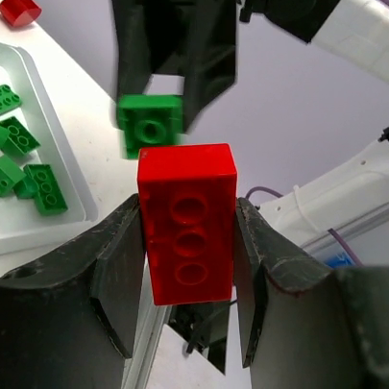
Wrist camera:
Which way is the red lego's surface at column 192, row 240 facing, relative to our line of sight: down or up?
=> Down.
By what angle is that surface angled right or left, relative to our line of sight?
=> Right by 4°.
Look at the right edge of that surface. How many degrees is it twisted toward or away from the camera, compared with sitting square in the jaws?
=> Away from the camera by 5°.
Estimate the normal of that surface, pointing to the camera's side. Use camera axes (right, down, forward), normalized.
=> (0.06, 0.59, -0.80)
